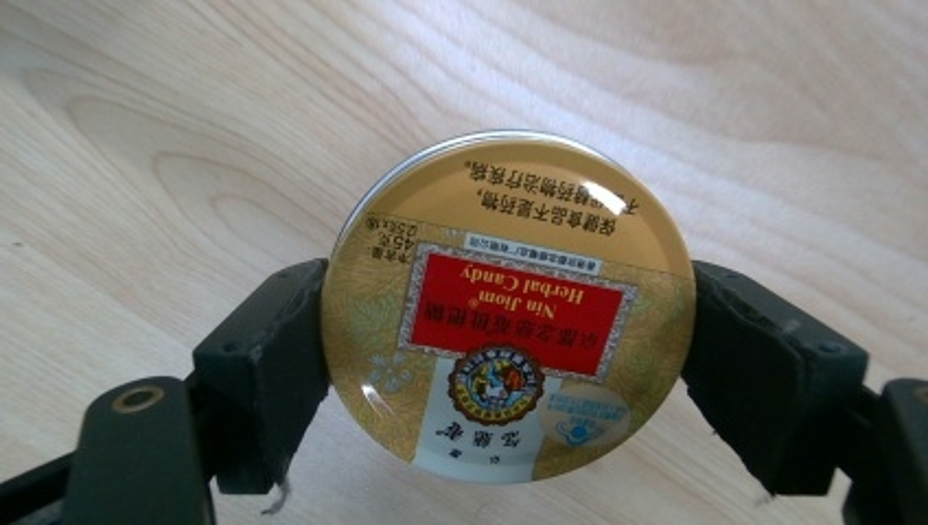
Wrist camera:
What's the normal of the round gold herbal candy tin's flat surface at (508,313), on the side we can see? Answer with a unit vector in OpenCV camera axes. x=0.03, y=0.30, z=-0.96
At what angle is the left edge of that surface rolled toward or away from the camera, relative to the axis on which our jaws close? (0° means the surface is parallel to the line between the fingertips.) toward by 1°
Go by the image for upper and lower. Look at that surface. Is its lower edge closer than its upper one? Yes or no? no
